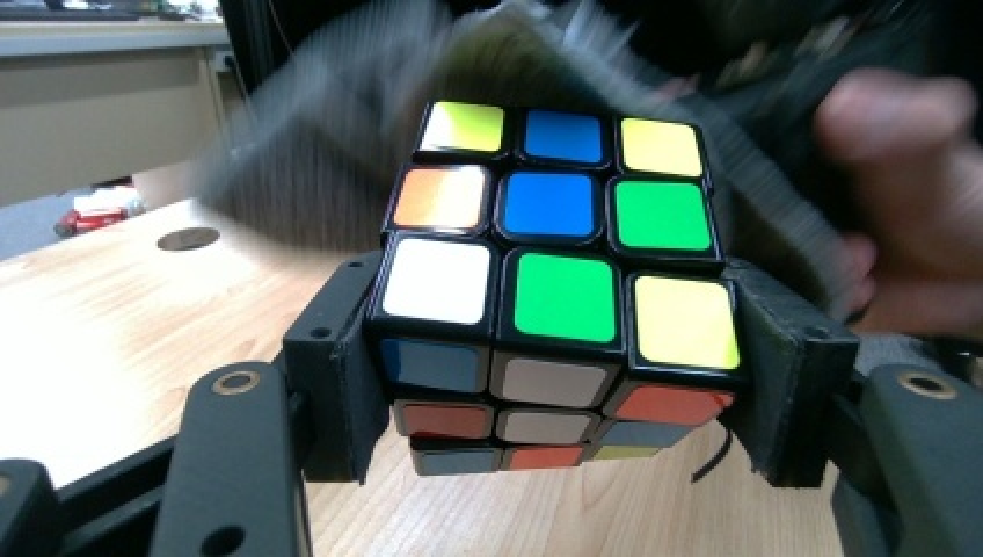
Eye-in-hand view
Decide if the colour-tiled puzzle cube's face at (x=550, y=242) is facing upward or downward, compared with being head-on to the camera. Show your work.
Normal (right, down, forward): (0.03, -0.56, -0.83)
Result: Upward

